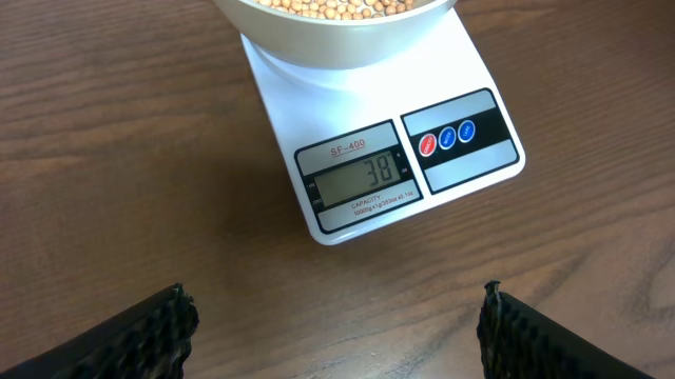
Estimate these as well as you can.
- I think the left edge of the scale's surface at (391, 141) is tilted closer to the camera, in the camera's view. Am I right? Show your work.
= Normal (right, down, forward): [0.08, -0.15, -0.99]
Result: Yep.
